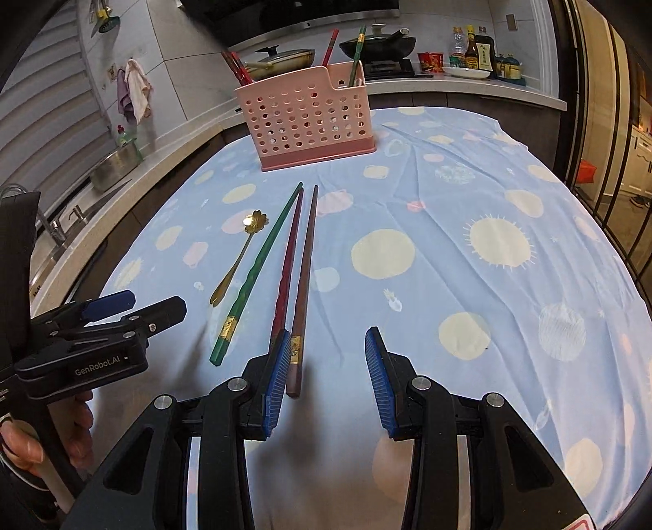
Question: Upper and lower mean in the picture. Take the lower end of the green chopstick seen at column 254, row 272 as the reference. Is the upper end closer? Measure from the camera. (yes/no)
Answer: no

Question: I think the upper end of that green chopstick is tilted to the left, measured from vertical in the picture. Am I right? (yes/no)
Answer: no

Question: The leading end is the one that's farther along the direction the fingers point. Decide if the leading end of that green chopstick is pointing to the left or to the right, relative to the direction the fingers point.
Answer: right

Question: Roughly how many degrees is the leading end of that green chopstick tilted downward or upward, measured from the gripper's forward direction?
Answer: up by 34 degrees

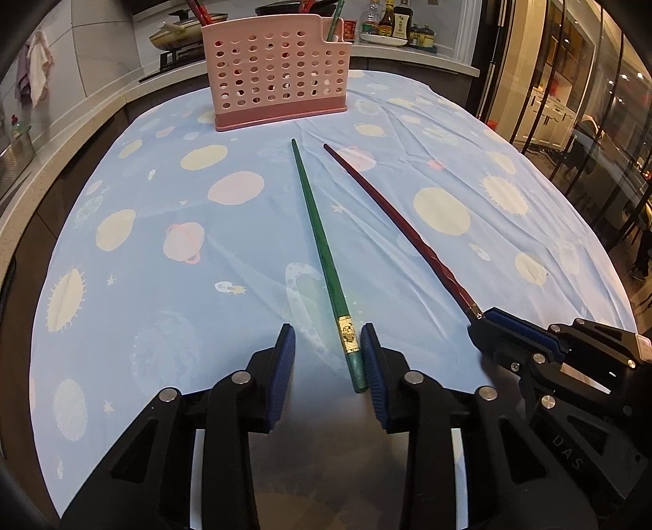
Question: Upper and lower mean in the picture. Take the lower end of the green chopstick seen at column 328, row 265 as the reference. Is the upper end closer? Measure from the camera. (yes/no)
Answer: no

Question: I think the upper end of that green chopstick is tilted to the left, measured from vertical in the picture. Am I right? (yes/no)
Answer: yes

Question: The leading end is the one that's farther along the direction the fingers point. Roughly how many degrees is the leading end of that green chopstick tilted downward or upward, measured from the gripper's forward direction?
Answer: up by 39 degrees

